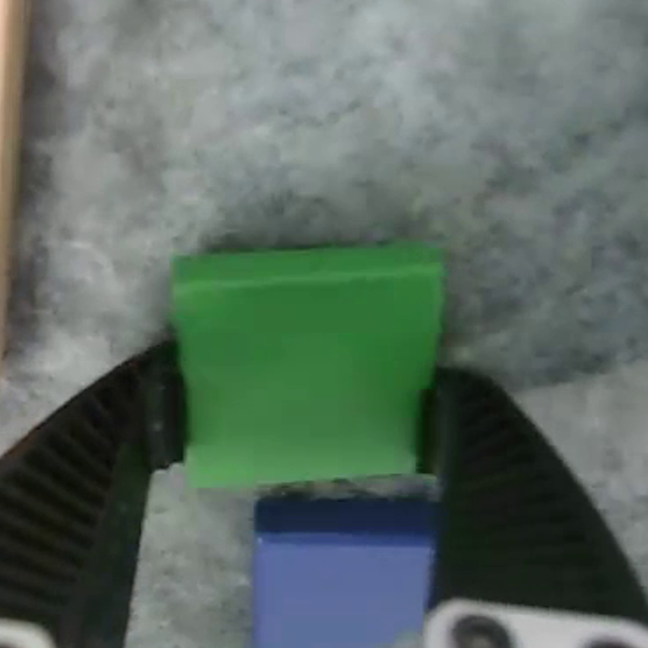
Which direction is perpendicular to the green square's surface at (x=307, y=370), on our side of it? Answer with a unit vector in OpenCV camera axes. x=0.10, y=0.58, z=-0.81
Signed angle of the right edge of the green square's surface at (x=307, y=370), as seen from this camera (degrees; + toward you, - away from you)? -6
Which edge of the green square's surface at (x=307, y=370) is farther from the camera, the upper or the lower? lower
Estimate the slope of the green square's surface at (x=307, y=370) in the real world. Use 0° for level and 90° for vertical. 4°
